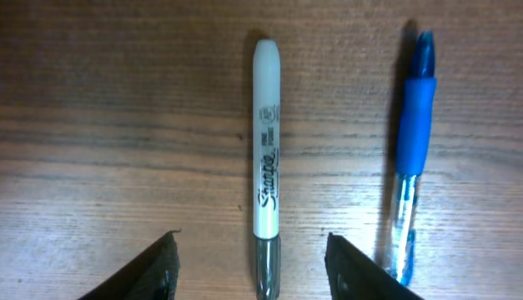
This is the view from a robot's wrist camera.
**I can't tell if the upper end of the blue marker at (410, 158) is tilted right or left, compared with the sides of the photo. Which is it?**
right

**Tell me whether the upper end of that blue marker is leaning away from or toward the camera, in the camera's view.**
toward

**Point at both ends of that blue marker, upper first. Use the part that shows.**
(428, 32) and (392, 281)

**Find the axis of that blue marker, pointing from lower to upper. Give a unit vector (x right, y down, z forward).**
[-0.05, -0.94, -0.34]

